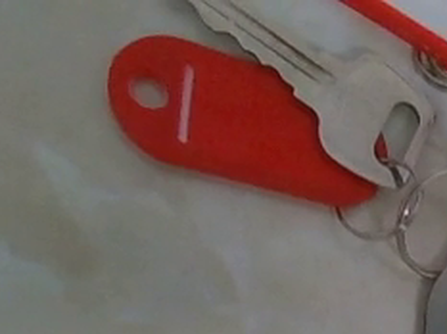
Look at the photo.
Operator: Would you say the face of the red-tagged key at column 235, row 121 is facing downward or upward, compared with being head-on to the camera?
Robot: Up
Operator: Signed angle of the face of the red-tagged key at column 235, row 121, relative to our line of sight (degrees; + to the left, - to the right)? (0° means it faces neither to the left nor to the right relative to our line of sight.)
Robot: -16
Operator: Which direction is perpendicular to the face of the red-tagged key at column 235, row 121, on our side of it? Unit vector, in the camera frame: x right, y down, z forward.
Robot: (0.24, -0.29, -0.93)
